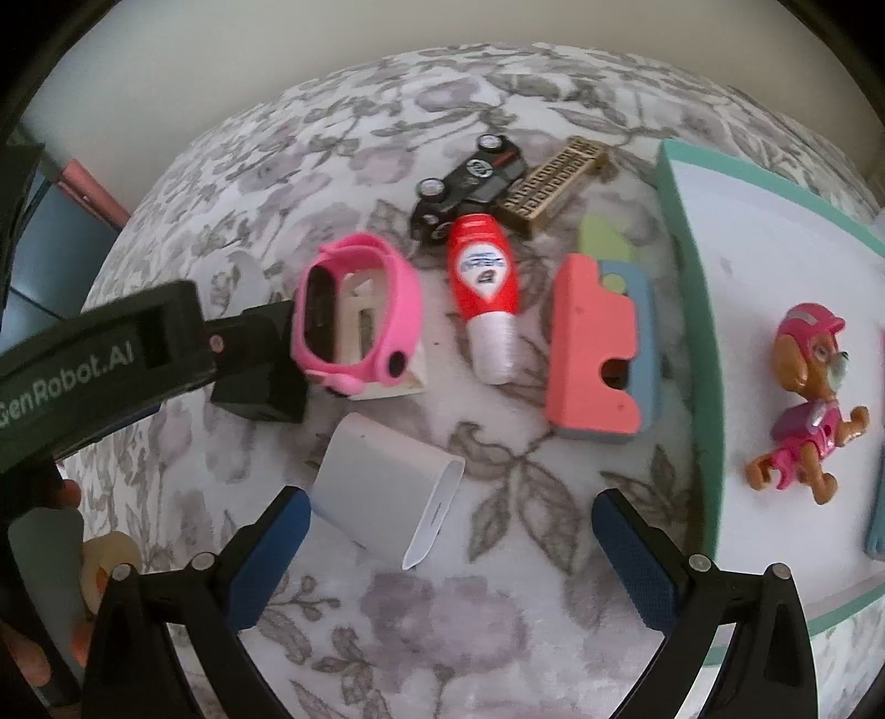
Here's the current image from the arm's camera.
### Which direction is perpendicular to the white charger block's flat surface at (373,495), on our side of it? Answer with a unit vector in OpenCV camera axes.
[-0.35, -0.29, -0.89]

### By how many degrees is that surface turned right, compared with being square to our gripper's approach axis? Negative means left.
-22

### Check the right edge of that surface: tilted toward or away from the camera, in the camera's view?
toward

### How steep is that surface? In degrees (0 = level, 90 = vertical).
7°

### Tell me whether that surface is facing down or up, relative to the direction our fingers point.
up

